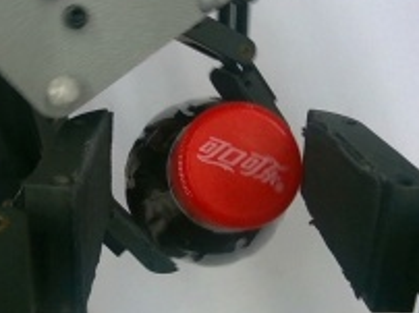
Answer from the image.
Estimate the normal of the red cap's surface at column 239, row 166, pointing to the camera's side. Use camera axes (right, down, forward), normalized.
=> (0.13, -0.03, -0.99)
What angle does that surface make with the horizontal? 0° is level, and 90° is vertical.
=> 5 degrees
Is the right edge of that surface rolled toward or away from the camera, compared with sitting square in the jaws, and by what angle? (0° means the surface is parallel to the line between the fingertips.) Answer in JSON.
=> {"direction": "away", "degrees": 1}
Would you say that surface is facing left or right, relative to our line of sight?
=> Right
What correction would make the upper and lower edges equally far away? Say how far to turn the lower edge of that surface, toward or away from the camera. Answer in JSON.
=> {"turn": "away", "degrees": 1}
